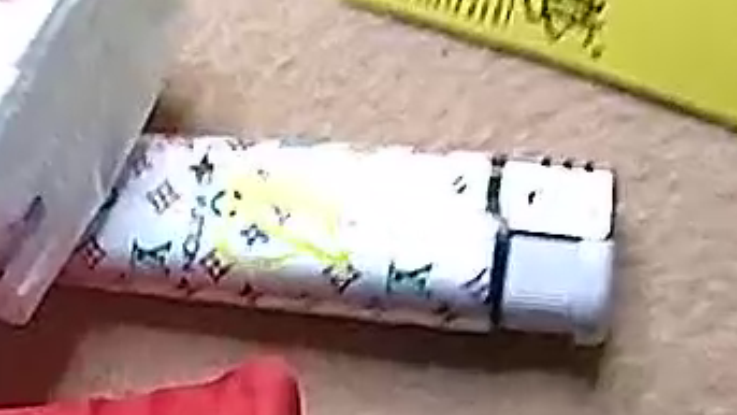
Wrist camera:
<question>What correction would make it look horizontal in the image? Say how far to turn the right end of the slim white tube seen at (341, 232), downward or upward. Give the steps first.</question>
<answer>Ends: right (613, 265); left (68, 206)
Result: turn it up by 6°</answer>
